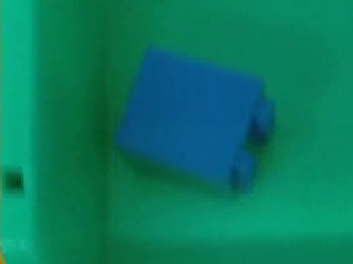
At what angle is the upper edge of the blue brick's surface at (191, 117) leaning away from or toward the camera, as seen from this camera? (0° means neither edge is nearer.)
Away from the camera by 20°.
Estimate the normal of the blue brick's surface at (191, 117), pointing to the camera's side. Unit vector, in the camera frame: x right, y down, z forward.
x=-0.13, y=-0.32, z=-0.94
